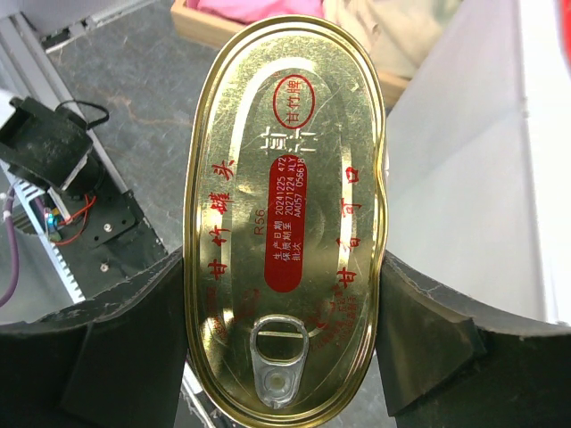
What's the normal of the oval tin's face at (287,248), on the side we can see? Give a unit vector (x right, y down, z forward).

(-0.06, -0.05, -1.00)

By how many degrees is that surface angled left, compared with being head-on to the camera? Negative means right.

3

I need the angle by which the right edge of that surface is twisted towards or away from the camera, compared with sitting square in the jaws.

4 degrees towards.

